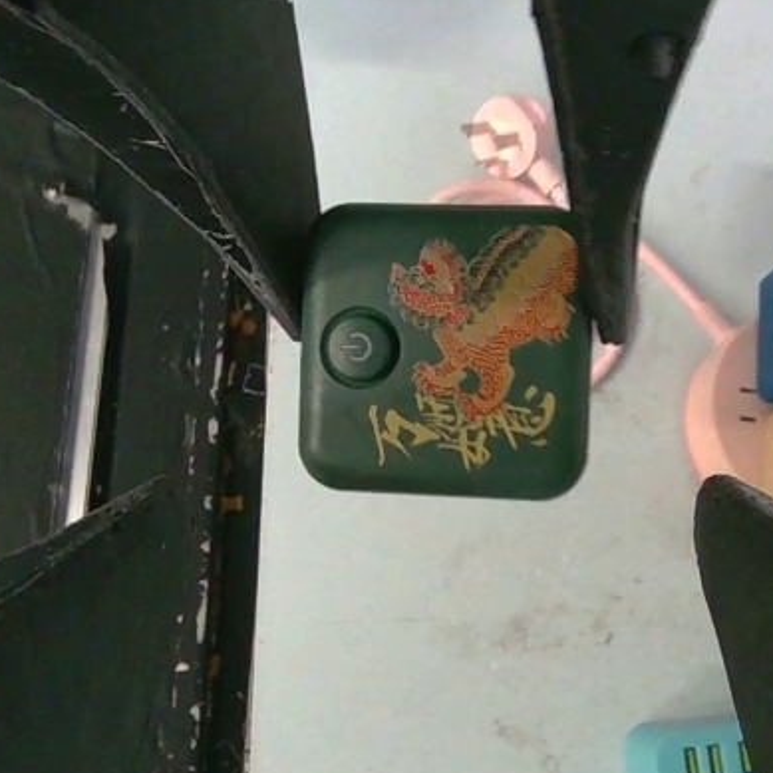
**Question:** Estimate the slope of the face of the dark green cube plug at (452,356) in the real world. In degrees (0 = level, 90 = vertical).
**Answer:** 23°

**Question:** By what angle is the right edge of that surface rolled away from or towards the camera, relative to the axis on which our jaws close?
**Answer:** 6° towards

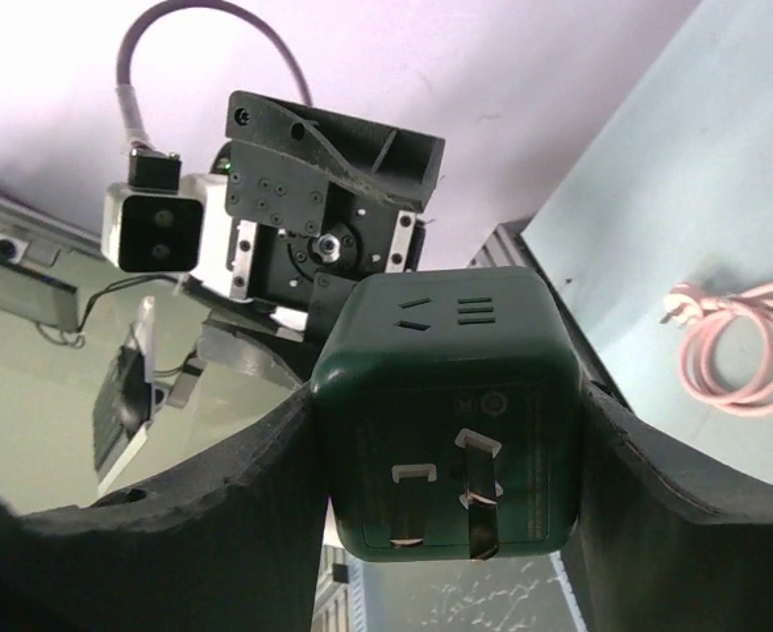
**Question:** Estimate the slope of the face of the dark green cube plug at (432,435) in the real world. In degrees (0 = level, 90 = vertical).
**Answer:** 71°

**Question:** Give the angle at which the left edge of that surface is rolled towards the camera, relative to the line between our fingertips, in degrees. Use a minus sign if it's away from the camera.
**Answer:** 0

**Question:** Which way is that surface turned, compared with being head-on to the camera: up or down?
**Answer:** Down

